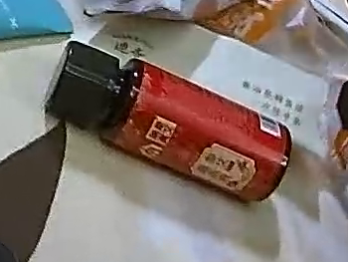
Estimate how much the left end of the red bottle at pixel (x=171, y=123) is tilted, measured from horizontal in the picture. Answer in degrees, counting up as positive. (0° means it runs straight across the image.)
23

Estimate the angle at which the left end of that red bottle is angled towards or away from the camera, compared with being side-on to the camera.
19 degrees towards the camera

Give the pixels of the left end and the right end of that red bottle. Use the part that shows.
(x=55, y=75) and (x=284, y=172)

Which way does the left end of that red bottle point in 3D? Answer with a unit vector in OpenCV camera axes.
[-0.88, -0.36, -0.31]

